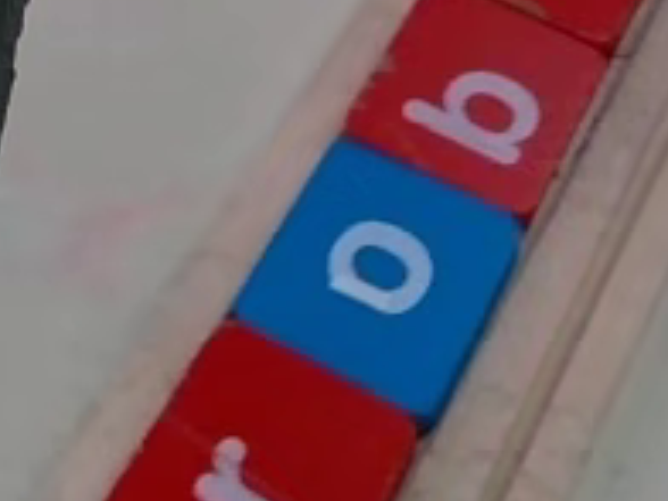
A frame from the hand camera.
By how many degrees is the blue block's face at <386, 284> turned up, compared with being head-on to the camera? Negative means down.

22

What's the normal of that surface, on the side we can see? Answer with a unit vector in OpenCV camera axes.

(-0.05, -0.40, -0.92)

